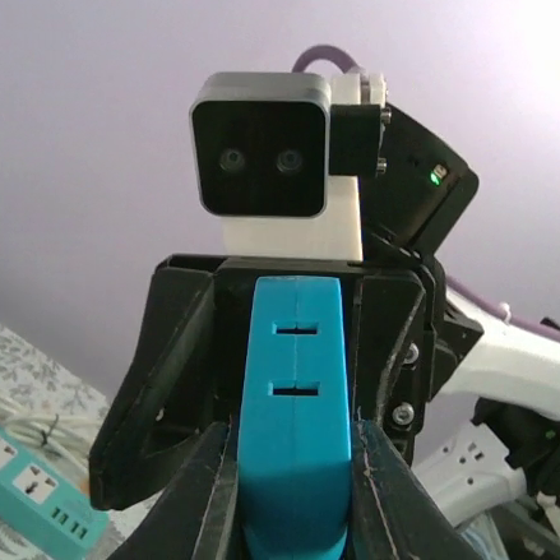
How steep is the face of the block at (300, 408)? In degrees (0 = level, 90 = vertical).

40°

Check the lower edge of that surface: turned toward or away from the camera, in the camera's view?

toward the camera

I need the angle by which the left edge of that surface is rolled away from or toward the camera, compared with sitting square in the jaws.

toward the camera by 1°

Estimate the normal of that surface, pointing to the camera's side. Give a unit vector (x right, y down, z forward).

(-0.02, -0.79, -0.61)

